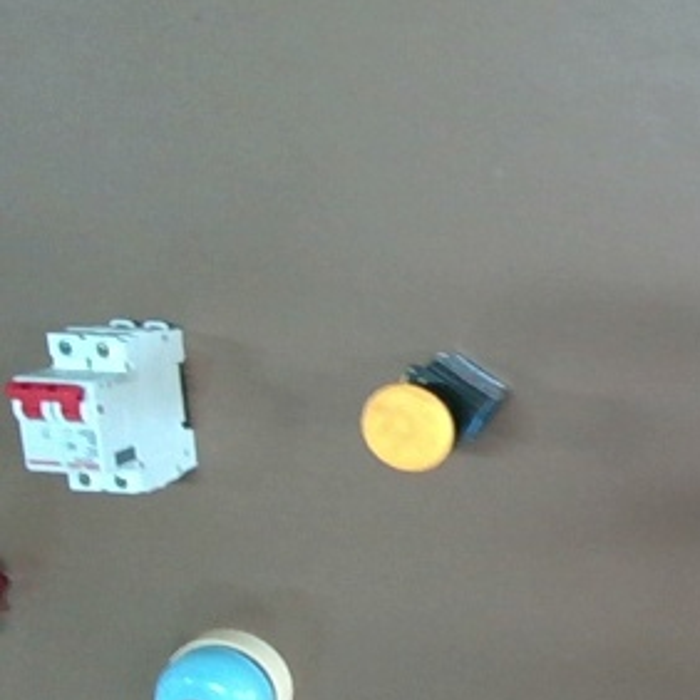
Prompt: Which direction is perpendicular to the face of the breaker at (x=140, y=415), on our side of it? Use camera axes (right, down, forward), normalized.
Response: [0.88, 0.05, -0.48]

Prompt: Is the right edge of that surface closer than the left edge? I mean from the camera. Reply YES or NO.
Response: NO

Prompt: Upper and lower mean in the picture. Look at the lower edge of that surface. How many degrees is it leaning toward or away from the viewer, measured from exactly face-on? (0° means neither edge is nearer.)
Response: Away by 7 deg

